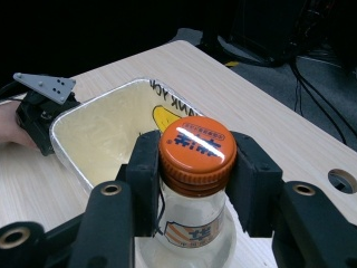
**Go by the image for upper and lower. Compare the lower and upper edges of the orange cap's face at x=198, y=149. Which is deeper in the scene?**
The upper edge.

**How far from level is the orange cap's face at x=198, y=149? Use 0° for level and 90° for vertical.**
5 degrees.

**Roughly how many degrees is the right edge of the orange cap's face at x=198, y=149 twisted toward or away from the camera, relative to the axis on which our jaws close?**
0 degrees.

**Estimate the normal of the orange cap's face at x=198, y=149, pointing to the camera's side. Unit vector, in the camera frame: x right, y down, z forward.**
[0.04, -0.72, -0.70]

